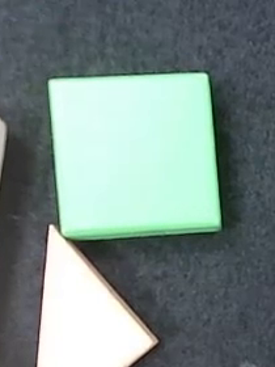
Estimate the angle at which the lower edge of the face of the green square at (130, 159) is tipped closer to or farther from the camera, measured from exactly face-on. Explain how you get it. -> Normal (right, down, forward): [-0.17, -0.21, -0.96]
Result: 14° closer
